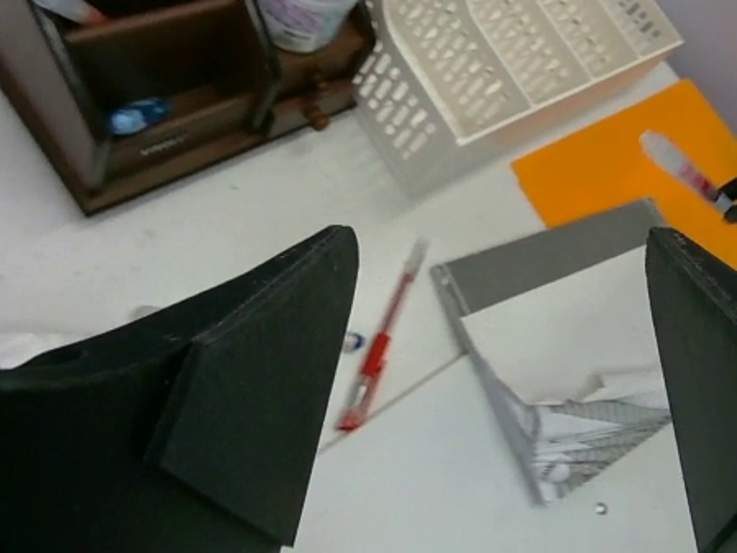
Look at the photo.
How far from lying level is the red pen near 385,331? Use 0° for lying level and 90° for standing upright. 3°.
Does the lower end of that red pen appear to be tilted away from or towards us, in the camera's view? Towards us.
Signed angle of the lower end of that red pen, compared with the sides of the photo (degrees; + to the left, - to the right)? 21
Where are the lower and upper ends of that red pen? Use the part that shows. 346,432 and 421,238
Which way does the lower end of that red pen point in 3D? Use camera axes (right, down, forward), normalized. (-0.34, 0.82, -0.47)
